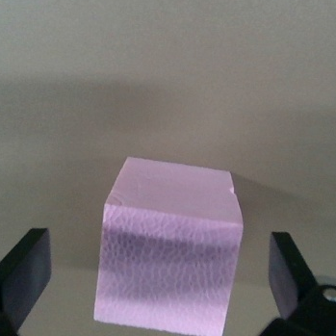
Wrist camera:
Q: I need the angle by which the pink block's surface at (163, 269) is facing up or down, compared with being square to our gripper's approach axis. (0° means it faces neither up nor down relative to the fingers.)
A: down by 7 degrees
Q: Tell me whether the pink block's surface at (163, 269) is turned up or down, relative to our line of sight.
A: down
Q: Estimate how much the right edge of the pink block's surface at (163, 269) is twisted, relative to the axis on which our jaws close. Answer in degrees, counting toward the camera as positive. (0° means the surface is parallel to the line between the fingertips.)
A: 3
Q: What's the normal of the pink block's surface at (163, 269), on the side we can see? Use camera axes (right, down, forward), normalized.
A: (-0.09, 0.36, -0.93)
